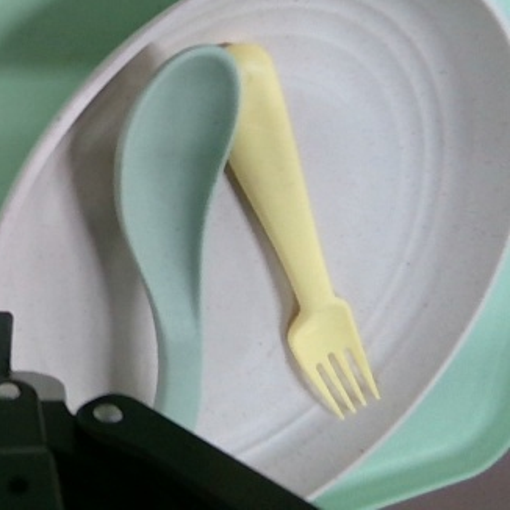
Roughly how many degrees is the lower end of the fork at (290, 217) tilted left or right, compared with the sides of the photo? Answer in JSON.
{"direction": "right", "degrees": 17}
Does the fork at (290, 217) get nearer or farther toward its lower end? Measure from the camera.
farther
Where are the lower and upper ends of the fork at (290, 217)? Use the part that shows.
(349, 417) and (237, 41)
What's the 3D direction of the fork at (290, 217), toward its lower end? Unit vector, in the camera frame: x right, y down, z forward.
x=0.22, y=0.74, z=0.63
